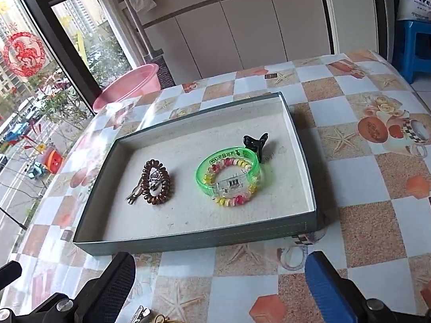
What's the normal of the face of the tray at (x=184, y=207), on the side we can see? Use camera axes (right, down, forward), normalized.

(-0.33, -0.69, -0.65)

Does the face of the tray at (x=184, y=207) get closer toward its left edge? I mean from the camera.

No.

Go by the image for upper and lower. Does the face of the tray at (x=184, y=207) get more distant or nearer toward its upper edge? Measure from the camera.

More distant.

